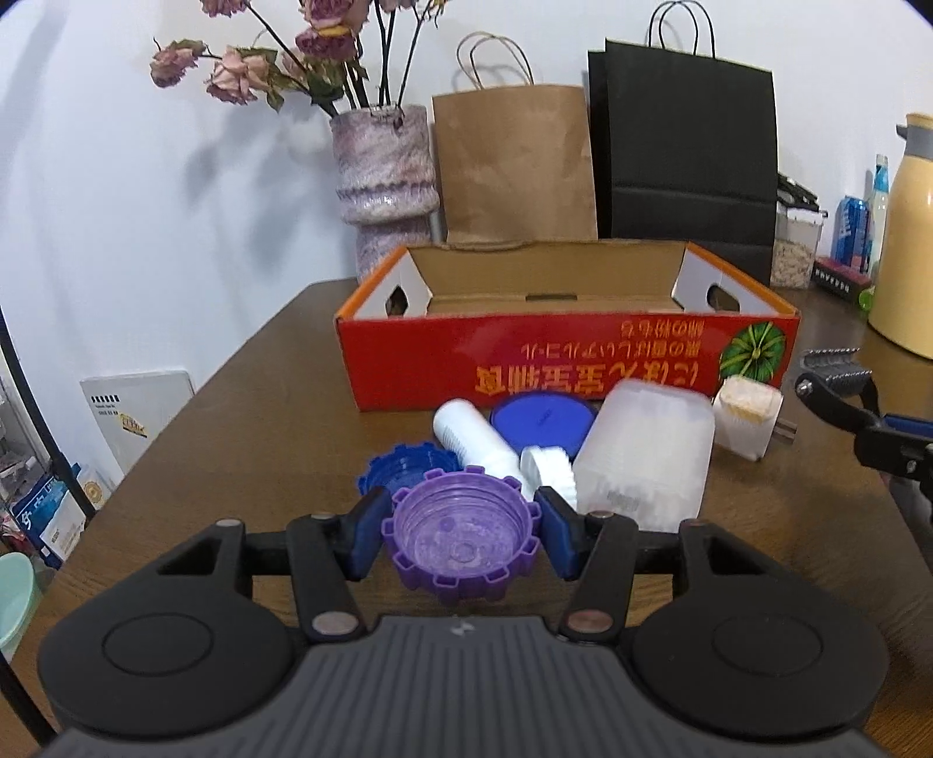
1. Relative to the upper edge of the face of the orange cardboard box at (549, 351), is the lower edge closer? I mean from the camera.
nope
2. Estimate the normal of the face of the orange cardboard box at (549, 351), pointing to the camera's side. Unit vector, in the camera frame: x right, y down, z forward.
[-0.06, 0.53, -0.84]
